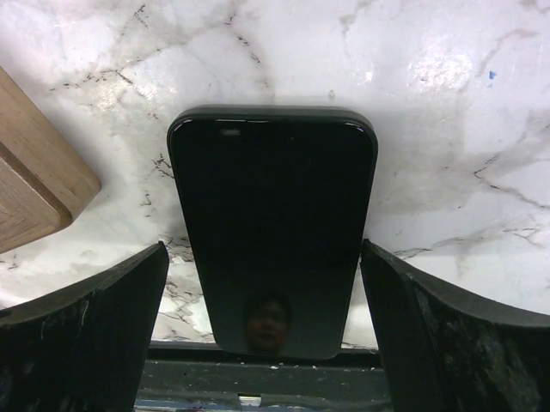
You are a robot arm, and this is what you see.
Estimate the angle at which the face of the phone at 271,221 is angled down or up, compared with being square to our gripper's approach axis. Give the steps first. Normal (right, down, forward): (-0.09, 0.61, -0.79)
Fingers: (0.00, -0.76, 0.65)
Result: up by 12°
